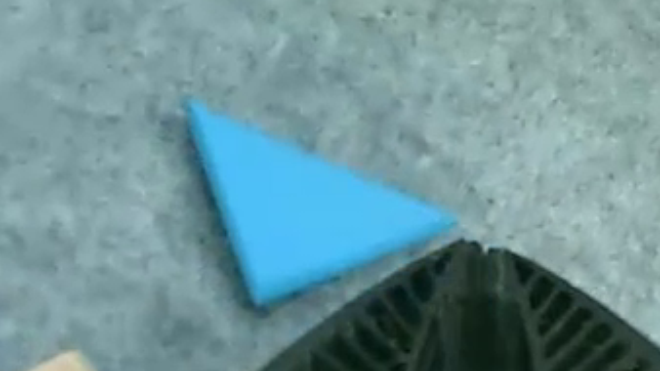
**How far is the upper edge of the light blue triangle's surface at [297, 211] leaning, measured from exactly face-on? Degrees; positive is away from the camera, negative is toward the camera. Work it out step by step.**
Normal (right, down, forward): [0.10, -0.24, -0.97]
Result: 12

